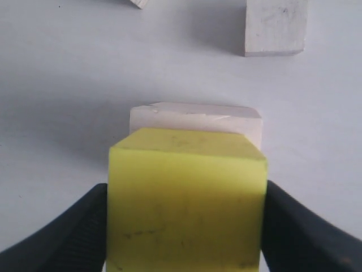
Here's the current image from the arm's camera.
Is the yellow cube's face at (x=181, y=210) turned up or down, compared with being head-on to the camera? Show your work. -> Normal (right, down, forward): x=-0.05, y=0.09, z=-0.99
Result: down
